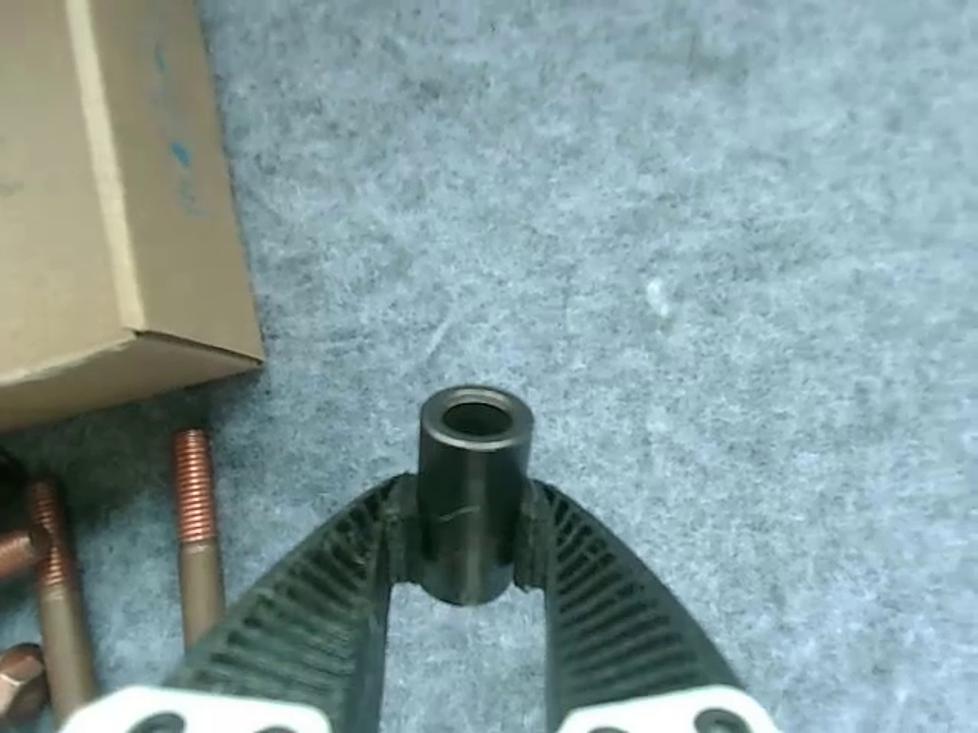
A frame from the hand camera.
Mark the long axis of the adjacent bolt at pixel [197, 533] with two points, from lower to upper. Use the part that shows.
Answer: [206, 642] and [188, 429]
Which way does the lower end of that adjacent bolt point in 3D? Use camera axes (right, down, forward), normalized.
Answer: (0.17, 0.97, -0.20)
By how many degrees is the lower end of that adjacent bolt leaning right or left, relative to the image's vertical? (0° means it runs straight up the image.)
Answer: 5 degrees right
